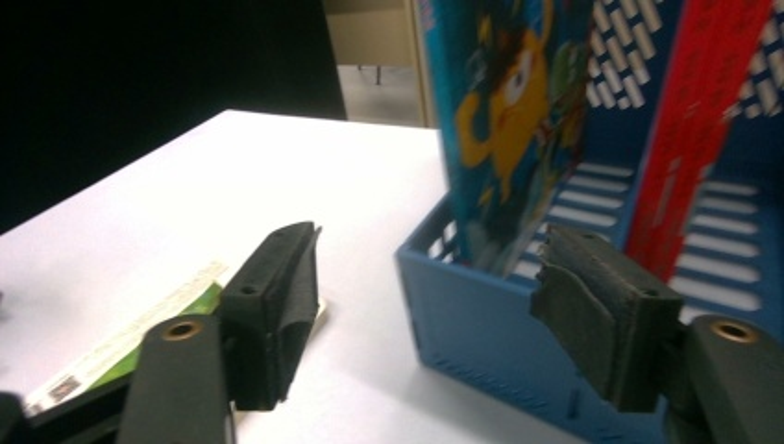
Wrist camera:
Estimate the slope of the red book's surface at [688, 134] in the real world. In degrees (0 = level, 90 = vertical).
90°
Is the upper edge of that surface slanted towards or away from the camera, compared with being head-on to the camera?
towards the camera
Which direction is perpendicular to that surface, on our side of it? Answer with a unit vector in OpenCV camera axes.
[-0.61, 0.57, -0.56]
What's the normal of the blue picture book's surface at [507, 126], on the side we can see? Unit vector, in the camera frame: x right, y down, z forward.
[0.79, 0.22, -0.57]
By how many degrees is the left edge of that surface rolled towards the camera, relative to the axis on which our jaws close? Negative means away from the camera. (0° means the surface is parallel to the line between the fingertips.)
52
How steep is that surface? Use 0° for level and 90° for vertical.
87°
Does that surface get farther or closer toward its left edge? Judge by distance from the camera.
closer
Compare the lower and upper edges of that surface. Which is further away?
the lower edge
